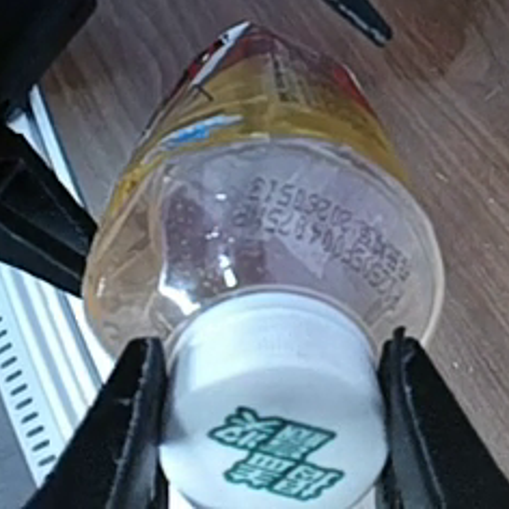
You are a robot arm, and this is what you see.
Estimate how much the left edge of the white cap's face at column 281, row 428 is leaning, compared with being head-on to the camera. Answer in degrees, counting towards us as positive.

6

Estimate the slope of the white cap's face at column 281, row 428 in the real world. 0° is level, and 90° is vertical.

35 degrees.

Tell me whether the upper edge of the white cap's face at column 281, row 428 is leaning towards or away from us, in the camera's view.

Towards.

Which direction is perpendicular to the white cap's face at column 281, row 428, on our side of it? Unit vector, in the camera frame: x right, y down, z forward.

(0.05, 0.28, -0.96)

